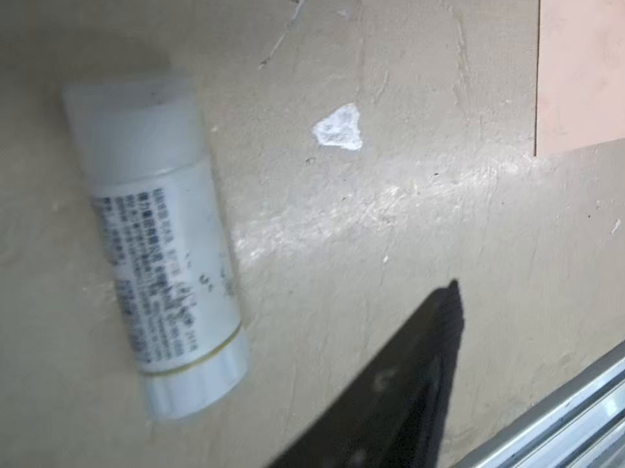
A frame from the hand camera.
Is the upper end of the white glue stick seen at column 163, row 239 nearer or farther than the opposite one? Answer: nearer
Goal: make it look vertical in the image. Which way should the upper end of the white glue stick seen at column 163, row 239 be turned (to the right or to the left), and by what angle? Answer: turn it to the right by 11 degrees
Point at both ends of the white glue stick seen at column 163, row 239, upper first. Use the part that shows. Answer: column 131, row 76 and column 197, row 411
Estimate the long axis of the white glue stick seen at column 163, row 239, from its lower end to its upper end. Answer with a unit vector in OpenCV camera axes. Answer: [-0.19, -0.88, -0.43]
